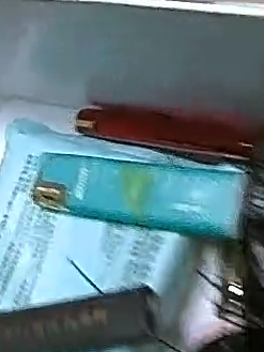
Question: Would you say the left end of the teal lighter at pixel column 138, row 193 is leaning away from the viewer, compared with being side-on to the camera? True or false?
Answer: true

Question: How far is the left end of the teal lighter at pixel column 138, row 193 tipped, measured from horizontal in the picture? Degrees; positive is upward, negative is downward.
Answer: 8

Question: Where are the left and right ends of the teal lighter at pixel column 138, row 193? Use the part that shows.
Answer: column 34, row 178 and column 242, row 206

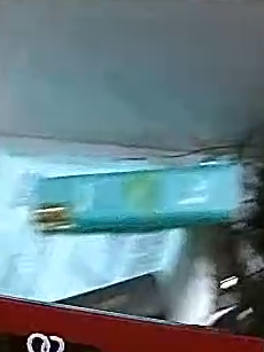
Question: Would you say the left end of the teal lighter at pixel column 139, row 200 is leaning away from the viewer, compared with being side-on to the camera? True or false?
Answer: true

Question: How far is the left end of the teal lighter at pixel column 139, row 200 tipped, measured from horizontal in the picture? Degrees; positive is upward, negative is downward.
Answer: -5

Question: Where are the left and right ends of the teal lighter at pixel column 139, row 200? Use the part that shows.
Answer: column 30, row 208 and column 247, row 191

